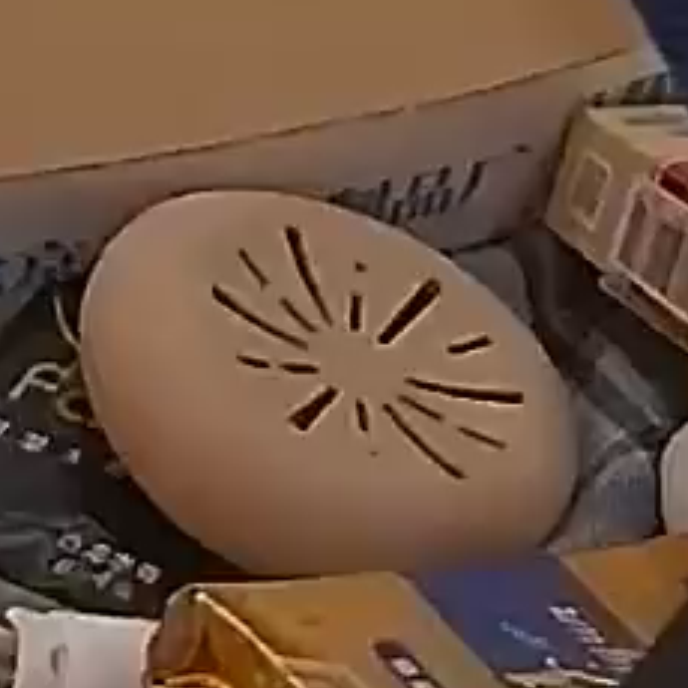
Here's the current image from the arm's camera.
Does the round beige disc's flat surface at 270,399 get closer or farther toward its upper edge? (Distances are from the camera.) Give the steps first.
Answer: Normal (right, down, forward): (0.54, -0.66, -0.53)
Result: farther
